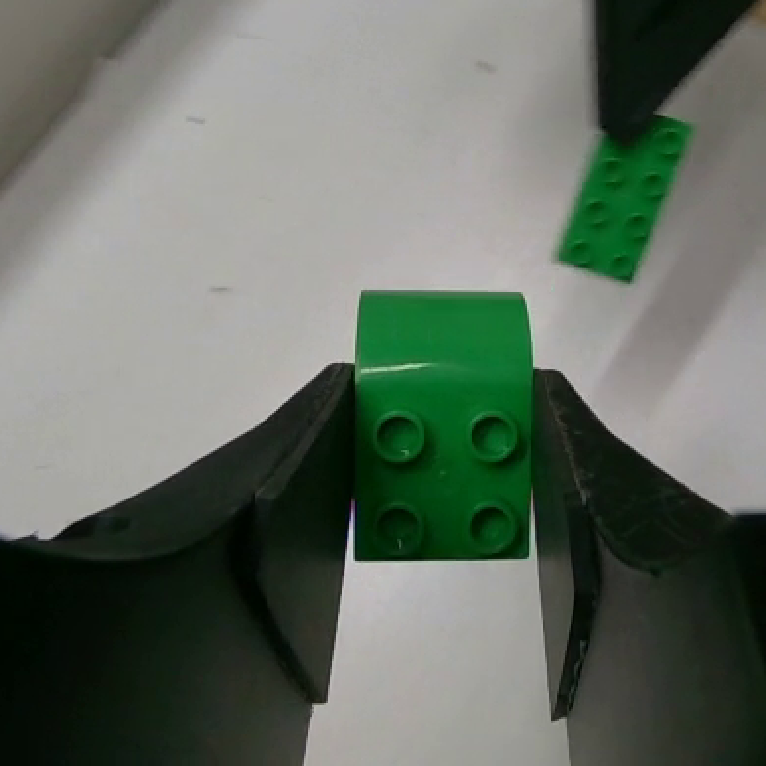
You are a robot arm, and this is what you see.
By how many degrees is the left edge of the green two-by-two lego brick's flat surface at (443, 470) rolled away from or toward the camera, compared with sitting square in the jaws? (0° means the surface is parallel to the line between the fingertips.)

3° toward the camera.

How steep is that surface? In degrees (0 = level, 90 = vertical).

22°.

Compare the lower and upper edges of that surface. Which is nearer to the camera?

The upper edge.

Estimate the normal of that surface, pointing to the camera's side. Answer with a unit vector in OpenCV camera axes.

[-0.07, 0.15, -0.99]

